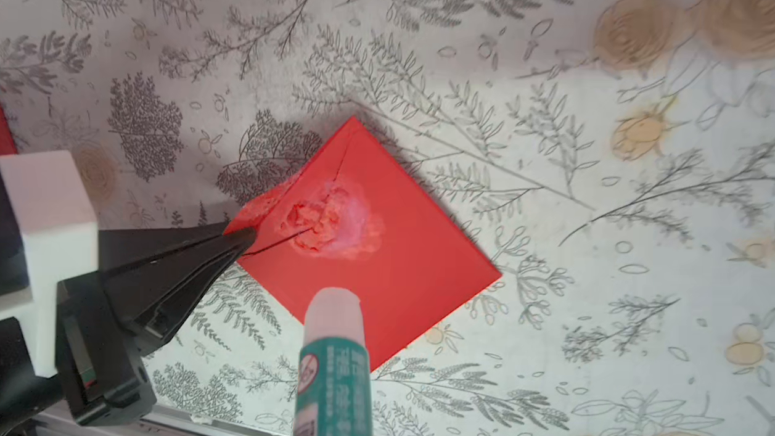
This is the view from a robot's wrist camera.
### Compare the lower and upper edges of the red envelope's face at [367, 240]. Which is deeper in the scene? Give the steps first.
Normal (right, down, forward): x=-0.17, y=0.25, z=-0.95
Result: lower

